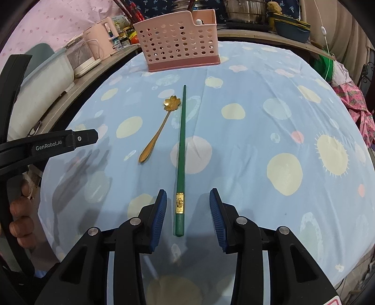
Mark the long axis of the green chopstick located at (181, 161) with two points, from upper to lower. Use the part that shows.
(184, 85) and (179, 236)
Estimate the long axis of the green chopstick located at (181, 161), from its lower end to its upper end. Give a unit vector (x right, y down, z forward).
x=0.01, y=-0.80, z=0.60
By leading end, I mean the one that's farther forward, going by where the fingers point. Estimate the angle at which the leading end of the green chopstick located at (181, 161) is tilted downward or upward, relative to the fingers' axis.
40 degrees upward.
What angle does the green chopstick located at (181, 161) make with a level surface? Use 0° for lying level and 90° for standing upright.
2 degrees.
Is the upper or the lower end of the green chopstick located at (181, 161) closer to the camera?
The lower end.
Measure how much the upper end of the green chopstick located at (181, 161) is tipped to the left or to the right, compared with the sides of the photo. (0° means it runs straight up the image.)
2 degrees to the right.
